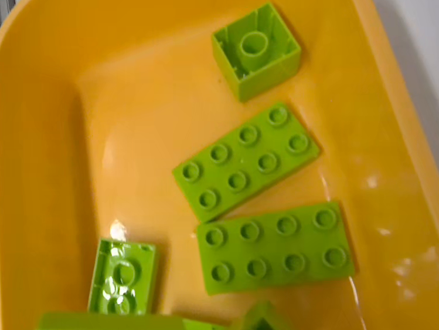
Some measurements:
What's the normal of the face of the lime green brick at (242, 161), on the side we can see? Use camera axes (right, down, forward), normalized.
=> [-0.06, -0.30, -0.95]
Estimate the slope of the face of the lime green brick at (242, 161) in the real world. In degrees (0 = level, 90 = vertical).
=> 2 degrees
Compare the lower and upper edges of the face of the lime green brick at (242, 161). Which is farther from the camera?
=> upper
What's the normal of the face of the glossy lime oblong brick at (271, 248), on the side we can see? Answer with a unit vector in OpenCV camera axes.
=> [-0.10, -0.28, -0.95]
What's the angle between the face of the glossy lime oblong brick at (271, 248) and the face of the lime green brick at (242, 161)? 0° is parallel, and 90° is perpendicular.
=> 2 degrees
